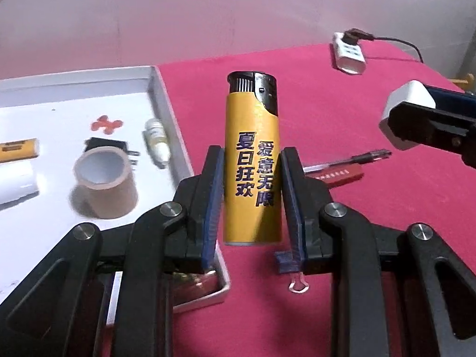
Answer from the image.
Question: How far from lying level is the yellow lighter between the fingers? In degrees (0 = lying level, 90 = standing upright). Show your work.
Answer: Ends: upper (252, 71); lower (253, 245)
Axis, lower to upper (right, down, forward): [0.01, -0.99, 0.16]
Up: [0.11, -0.61, -0.78]
Result: 29 degrees.

